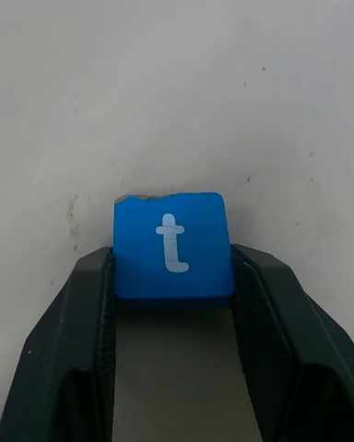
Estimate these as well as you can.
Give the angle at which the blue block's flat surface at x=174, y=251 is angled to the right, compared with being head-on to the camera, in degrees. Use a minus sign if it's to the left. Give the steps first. Normal (right, down, forward): x=0.05, y=-0.52, z=-0.85
Result: 3
